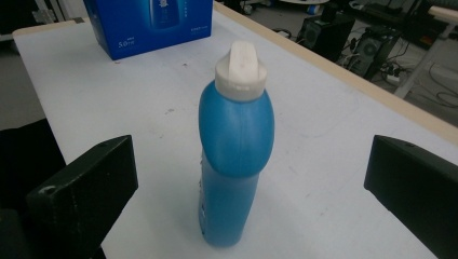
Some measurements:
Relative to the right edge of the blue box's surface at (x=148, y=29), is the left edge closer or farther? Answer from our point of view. closer
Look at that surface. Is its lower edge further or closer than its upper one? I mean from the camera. further
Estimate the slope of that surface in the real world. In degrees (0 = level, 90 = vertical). 89°
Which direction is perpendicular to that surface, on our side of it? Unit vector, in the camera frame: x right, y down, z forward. [0.62, 0.61, -0.50]
